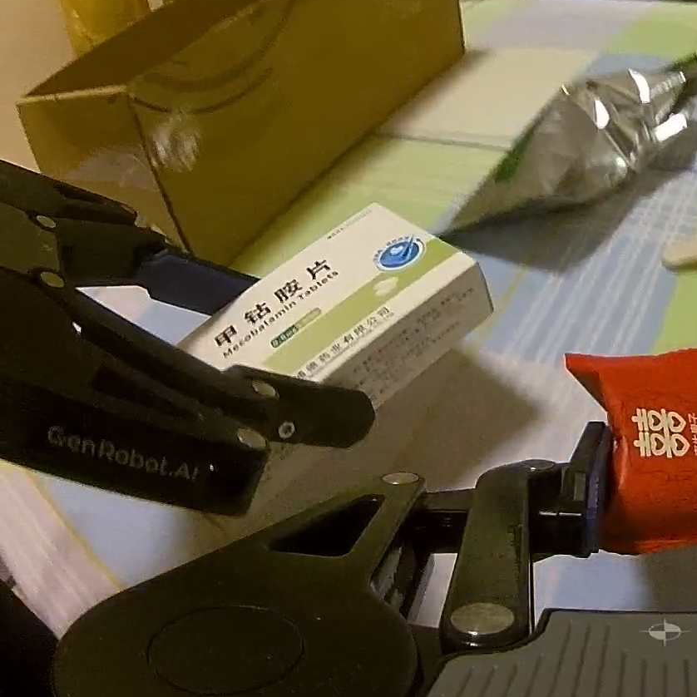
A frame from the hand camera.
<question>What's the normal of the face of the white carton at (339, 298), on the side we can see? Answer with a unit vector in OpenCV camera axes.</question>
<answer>x=-0.37, y=-0.60, z=-0.71</answer>
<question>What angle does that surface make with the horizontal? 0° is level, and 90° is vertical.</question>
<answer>5 degrees</answer>
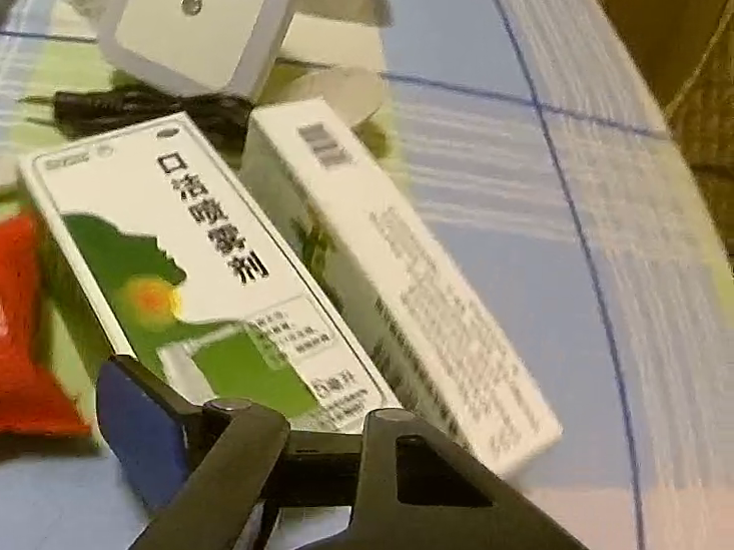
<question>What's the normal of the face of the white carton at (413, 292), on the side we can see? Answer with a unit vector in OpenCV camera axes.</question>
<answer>x=0.27, y=-0.61, z=-0.74</answer>
